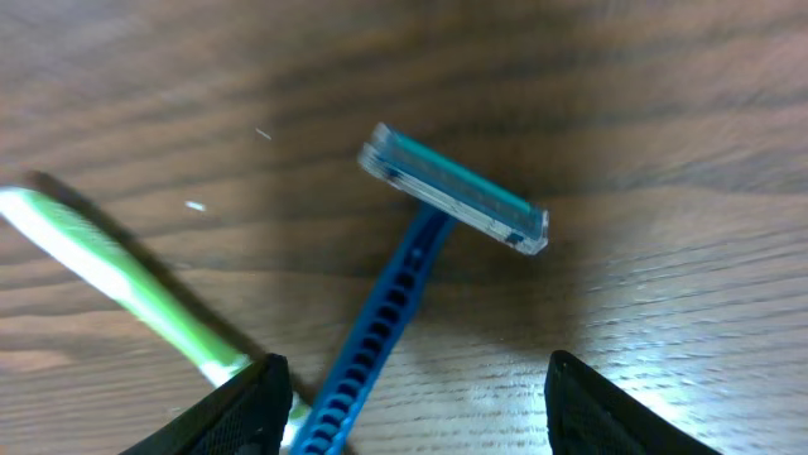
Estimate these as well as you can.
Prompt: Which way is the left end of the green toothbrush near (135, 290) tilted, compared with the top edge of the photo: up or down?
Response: up

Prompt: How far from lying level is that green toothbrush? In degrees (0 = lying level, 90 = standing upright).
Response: 3 degrees

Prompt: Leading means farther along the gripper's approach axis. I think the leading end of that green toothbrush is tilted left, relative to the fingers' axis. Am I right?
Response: yes

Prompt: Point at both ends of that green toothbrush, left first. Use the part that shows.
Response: (6, 186) and (238, 375)

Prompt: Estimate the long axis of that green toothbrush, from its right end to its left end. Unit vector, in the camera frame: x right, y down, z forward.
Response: x=-0.79, y=-0.62, z=0.03

